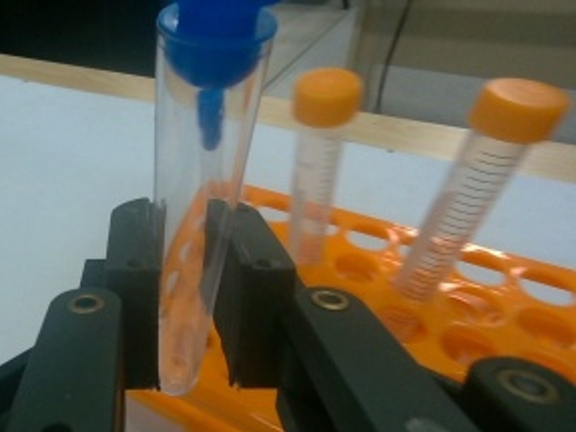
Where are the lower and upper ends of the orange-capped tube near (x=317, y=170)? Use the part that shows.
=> (x=301, y=264) and (x=333, y=69)
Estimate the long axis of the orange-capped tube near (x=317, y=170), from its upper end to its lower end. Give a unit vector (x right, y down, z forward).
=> [-0.08, 0.71, 0.70]
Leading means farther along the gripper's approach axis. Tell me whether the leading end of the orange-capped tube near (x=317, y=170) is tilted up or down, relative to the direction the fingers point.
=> down
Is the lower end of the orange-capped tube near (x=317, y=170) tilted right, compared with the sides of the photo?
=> no
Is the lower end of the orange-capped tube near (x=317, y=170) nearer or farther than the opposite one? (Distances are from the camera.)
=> farther
